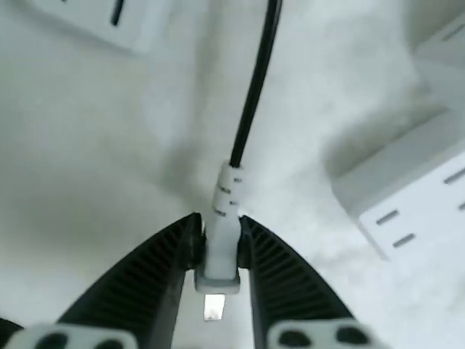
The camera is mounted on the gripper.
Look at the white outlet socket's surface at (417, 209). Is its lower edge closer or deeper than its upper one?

Deeper.

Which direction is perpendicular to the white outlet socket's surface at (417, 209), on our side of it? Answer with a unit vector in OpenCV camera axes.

[0.02, 0.45, -0.89]

